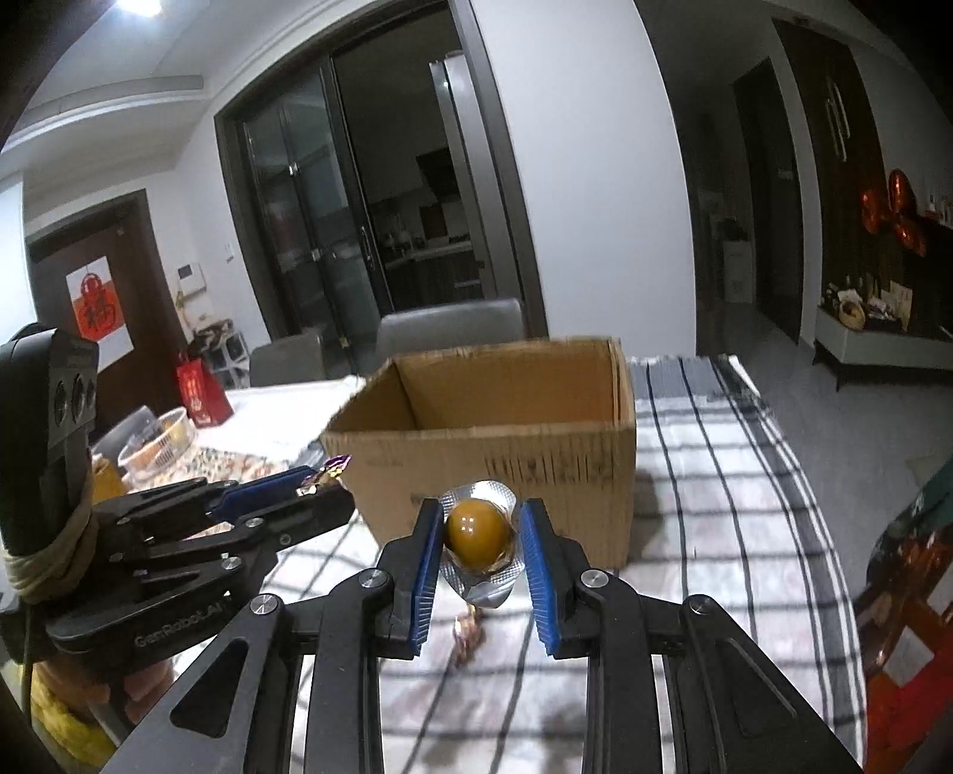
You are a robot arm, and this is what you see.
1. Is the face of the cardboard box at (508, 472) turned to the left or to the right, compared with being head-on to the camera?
to the left
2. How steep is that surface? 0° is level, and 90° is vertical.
90 degrees
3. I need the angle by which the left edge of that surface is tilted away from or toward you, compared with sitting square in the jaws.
14 degrees away from me
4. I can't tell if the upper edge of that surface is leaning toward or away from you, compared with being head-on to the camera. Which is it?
toward me
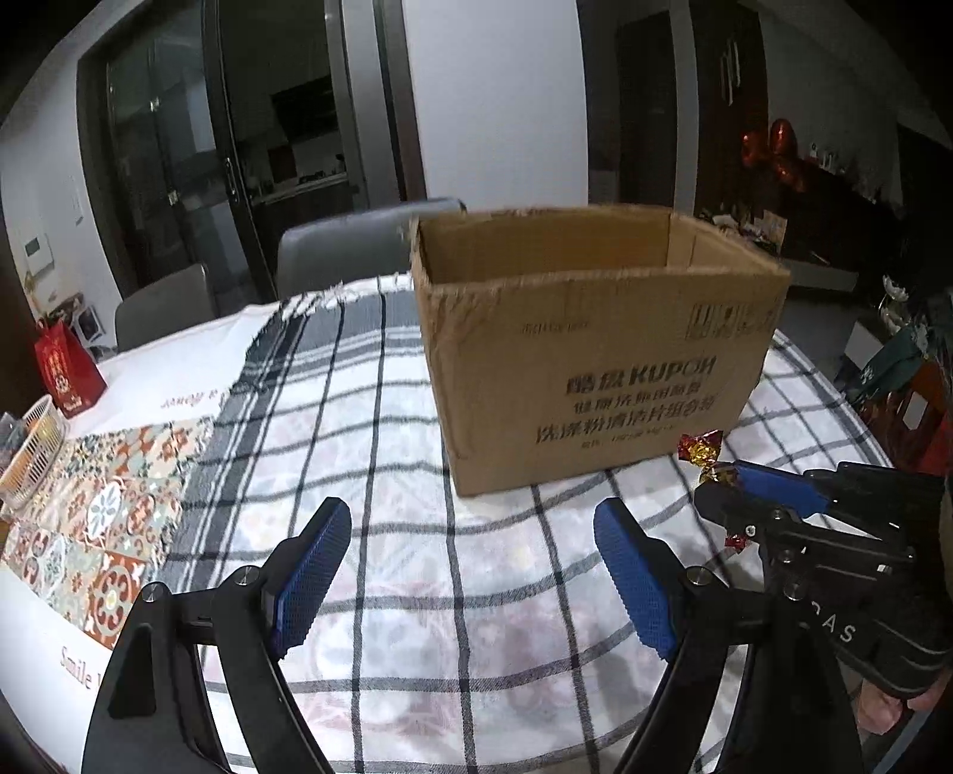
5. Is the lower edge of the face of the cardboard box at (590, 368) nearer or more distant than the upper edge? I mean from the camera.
more distant
